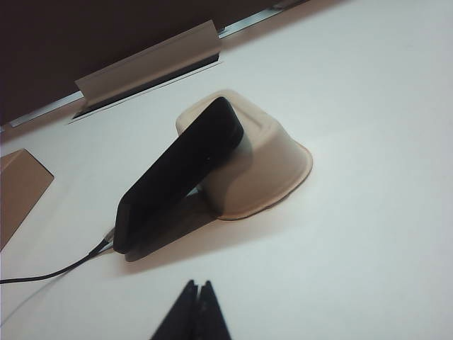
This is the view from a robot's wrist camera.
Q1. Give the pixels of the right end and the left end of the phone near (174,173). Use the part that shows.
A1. (237,111) and (104,240)

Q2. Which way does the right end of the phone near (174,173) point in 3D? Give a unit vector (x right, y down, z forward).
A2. (0.70, -0.63, -0.33)

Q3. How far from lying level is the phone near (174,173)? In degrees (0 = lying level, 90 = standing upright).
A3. 22°

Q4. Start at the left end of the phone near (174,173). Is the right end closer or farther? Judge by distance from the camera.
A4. Closer

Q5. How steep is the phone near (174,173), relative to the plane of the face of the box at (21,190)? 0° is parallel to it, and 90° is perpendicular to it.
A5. 65°

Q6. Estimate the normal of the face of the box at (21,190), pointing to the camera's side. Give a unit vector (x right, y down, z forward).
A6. (0.90, -0.26, -0.34)

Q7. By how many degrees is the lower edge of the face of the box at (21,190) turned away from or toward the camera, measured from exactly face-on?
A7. 16° toward the camera

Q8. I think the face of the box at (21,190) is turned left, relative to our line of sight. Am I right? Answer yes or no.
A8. No

